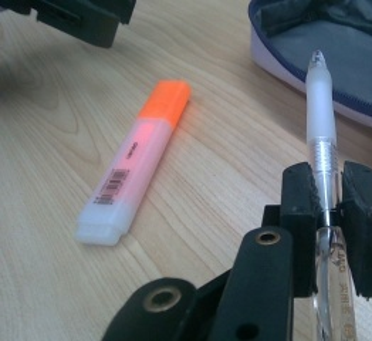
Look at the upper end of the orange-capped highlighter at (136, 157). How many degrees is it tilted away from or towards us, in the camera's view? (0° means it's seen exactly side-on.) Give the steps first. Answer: Ends: upper (177, 77); lower (92, 245)
Axis, lower to upper (right, down, forward): x=0.28, y=-0.80, z=0.52
Result: away by 33°
